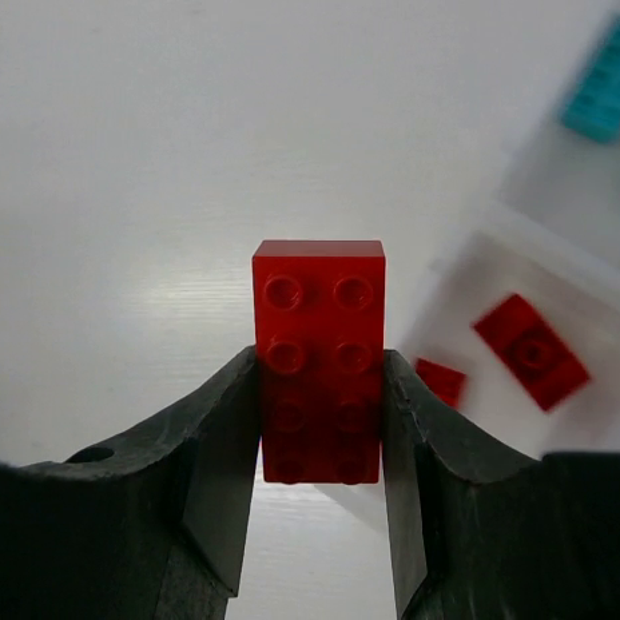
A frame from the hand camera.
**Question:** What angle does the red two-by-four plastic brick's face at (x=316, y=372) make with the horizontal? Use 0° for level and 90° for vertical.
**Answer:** 21°.

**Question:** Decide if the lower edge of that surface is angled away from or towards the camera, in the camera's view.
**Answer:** Away from the camera.

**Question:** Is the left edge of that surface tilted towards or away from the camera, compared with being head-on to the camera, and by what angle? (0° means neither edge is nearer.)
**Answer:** 4° away from the camera.

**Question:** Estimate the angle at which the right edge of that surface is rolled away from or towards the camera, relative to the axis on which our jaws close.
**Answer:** 1° towards the camera.

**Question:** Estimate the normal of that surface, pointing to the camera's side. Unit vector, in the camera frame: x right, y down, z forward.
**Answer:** (-0.08, 0.28, -0.96)

